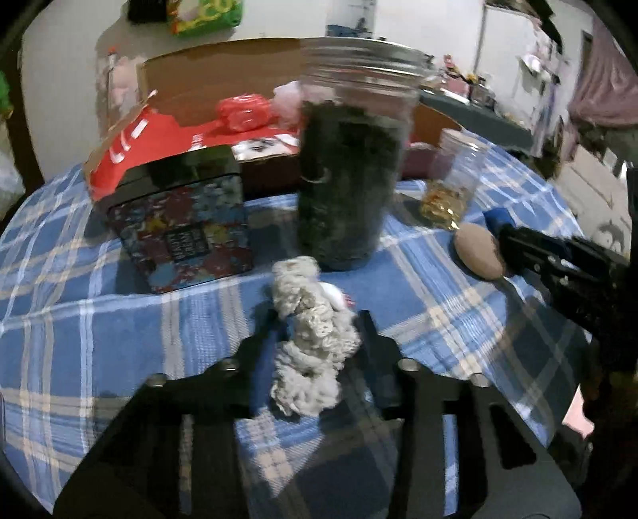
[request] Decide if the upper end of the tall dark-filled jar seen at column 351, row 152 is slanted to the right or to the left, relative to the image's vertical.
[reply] right
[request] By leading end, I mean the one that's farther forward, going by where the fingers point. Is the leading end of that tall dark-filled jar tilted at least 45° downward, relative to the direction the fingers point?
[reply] yes
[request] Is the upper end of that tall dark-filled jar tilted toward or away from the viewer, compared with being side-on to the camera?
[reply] toward
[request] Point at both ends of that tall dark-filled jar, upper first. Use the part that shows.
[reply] column 368, row 38 and column 331, row 268
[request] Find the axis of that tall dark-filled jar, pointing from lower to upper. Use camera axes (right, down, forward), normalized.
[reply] (0.08, -0.67, -0.73)
